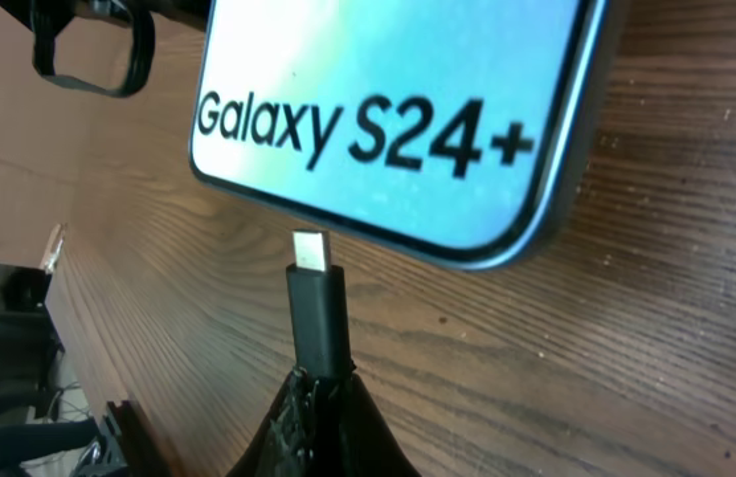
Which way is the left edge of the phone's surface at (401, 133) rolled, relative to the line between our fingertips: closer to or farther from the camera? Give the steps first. Normal (right, down, forward): x=-0.62, y=-0.04, z=-0.79
Line between the fingertips: x=1.00, y=0.01, z=0.07
Result: Farther.
